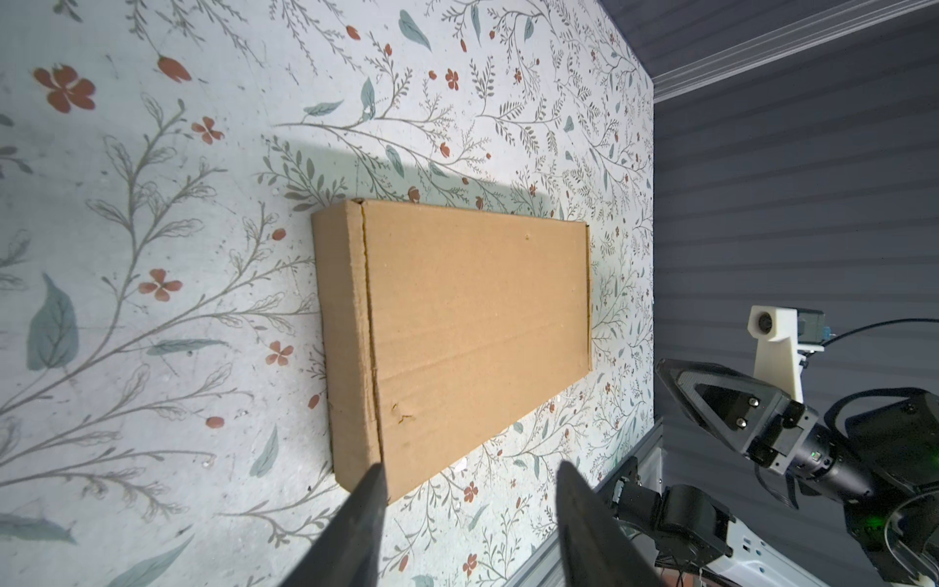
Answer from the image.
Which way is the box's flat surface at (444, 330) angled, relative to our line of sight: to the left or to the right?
To the right.
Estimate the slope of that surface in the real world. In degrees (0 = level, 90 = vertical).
1 degree.
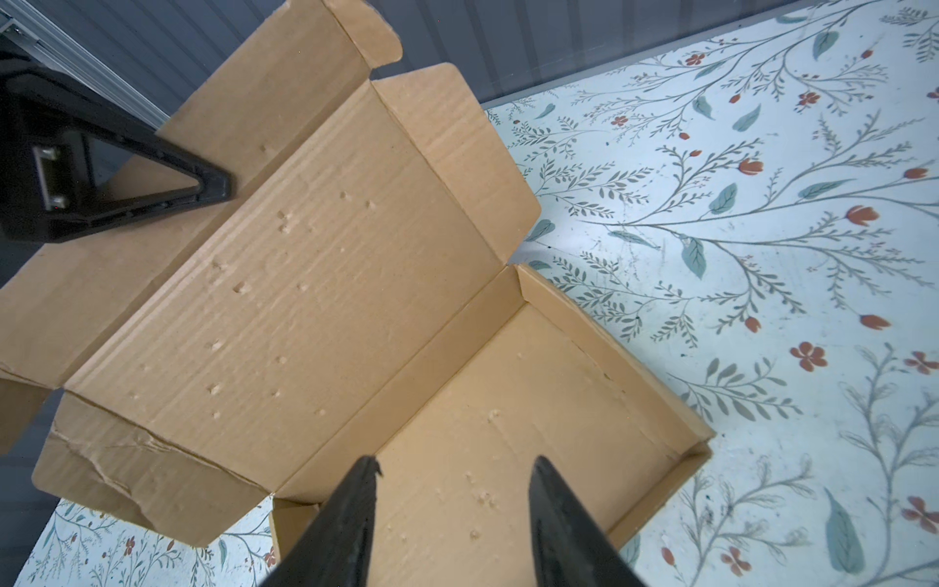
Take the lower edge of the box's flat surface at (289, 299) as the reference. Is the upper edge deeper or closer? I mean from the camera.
Closer.
